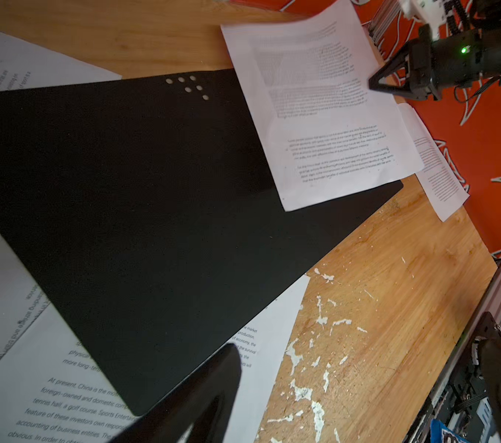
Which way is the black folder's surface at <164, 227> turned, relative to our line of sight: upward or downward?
upward
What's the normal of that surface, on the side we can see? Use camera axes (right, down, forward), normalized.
[0.22, -0.33, -0.92]
